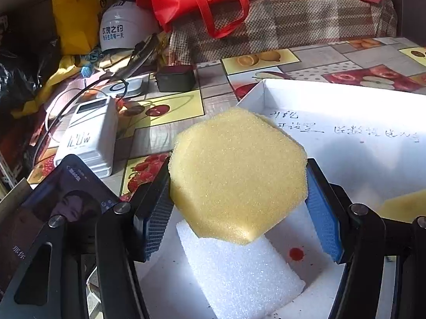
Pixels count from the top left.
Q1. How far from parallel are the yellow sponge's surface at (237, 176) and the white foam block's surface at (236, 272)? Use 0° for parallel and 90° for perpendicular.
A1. 25°

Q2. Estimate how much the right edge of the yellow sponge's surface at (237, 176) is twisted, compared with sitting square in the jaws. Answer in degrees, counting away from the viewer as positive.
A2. 7

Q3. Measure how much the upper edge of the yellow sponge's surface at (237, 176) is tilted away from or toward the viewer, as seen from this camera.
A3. 19° away

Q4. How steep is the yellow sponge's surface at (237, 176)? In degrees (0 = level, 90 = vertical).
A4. 29°

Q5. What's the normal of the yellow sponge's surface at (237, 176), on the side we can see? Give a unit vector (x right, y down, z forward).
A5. (0.04, -0.39, -0.92)

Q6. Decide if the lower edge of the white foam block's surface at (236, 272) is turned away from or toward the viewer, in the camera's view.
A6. toward

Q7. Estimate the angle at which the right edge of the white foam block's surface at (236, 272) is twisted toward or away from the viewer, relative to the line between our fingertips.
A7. 5° toward

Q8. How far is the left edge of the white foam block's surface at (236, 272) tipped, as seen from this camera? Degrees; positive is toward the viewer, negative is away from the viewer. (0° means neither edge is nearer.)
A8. -5

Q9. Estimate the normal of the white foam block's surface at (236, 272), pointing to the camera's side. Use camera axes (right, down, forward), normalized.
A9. (-0.14, -0.71, -0.69)

